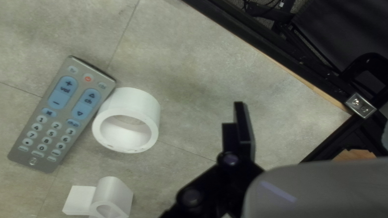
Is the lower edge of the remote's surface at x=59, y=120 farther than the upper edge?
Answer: yep
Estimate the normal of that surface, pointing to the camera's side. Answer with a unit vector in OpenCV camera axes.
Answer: [0.08, 0.55, -0.83]
